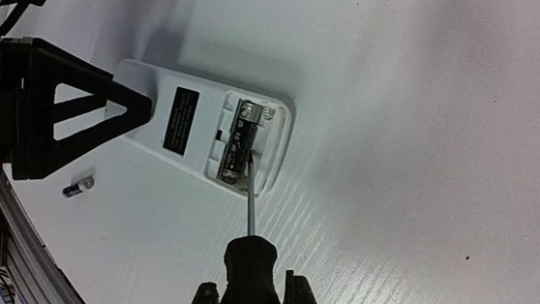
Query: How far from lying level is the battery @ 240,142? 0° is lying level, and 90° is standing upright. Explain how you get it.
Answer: Ends: lower 228,183; upper 252,102
Axis, upper to lower (right, down, forward): x=-0.30, y=0.94, z=0.14
Up: x=-0.45, y=-0.02, z=-0.89
Result: 0 degrees
